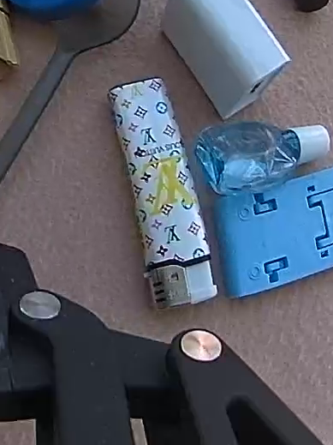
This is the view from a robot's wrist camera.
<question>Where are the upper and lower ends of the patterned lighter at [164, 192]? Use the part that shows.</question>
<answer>[134, 80] and [186, 306]</answer>
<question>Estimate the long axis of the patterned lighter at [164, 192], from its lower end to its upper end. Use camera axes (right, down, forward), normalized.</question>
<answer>(-0.24, -0.97, 0.09)</answer>
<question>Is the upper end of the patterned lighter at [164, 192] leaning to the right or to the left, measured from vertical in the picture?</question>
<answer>To the left.</answer>
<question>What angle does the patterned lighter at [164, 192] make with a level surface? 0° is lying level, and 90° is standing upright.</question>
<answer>1°.</answer>
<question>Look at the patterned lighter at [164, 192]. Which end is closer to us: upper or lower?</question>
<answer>The lower end.</answer>
